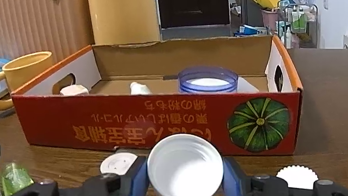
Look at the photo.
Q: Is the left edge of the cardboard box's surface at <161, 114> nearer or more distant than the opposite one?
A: More distant
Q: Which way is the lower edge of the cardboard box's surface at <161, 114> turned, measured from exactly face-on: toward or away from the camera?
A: Away from the camera
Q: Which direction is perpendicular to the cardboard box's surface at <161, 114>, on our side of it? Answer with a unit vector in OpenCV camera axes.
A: (-0.21, 0.45, -0.87)
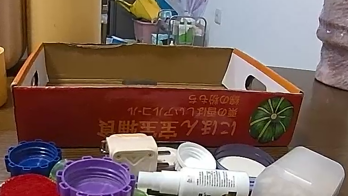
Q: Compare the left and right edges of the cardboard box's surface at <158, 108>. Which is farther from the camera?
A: The right edge
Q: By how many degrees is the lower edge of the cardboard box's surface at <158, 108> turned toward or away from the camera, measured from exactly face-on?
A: Away from the camera by 26°
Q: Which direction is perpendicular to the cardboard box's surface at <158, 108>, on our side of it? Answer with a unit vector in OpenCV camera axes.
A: (0.22, 0.40, -0.89)
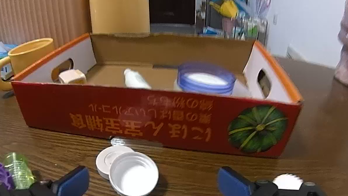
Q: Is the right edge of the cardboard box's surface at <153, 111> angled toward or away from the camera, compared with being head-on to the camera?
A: Toward the camera
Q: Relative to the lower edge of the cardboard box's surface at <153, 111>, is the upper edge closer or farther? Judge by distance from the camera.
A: Closer
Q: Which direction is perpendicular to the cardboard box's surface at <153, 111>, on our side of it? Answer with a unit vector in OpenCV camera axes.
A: (-0.14, 0.52, -0.84)
